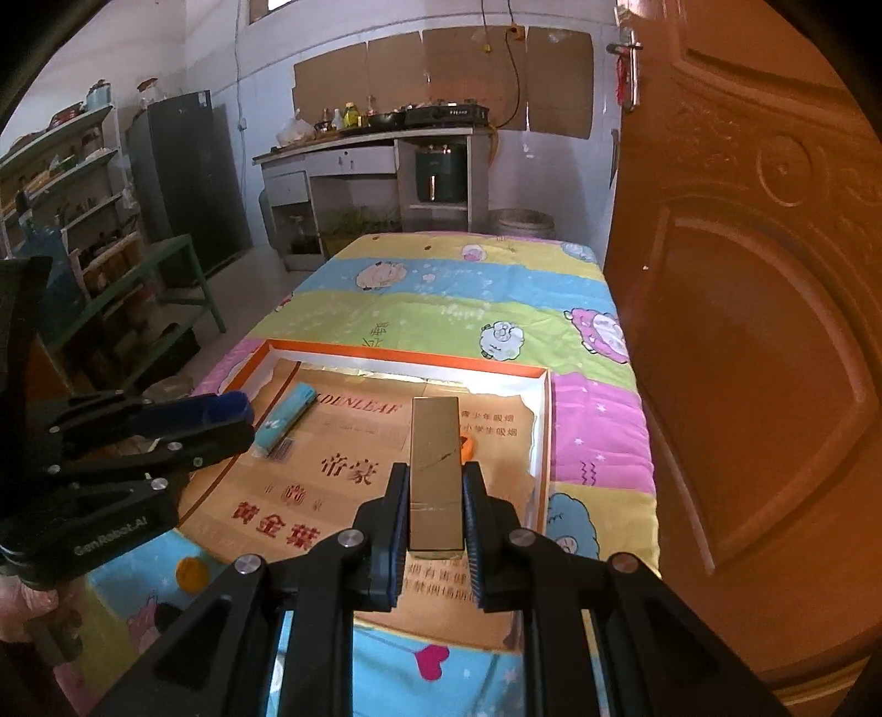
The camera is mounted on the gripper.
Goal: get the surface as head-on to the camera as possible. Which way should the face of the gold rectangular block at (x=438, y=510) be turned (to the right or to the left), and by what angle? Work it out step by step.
Normal (right, down, forward): x=-0.01, y=-0.67, z=-0.74
Result: Turn it right by 1°
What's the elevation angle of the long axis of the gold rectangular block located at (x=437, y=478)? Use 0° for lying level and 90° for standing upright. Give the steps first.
Ends: upper (x=436, y=396); lower (x=437, y=559)
Axis, lower to upper (right, down, forward): x=-0.01, y=-0.71, z=0.70
Up: x=-0.03, y=-0.77, z=-0.64
Result: 5°
